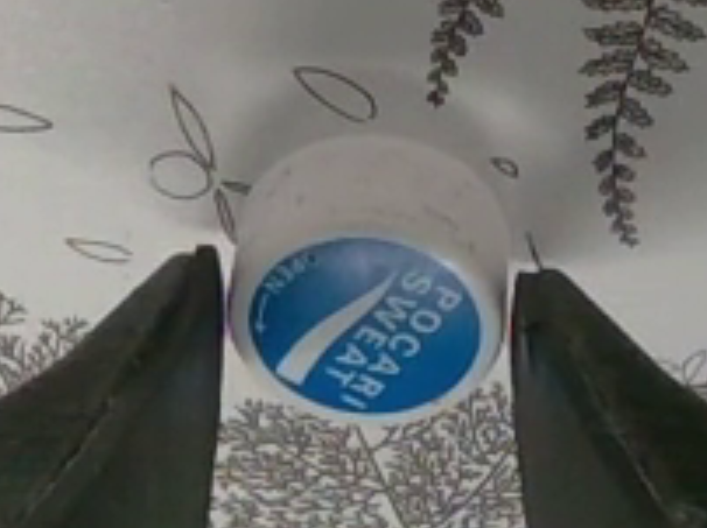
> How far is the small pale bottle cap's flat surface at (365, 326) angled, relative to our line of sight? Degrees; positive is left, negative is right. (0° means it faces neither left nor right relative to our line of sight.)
4
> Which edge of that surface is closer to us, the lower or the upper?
the upper edge
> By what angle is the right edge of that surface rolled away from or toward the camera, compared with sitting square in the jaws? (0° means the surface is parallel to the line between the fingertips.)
2° toward the camera
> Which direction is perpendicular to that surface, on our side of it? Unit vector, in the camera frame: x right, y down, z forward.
[-0.06, 0.59, -0.80]
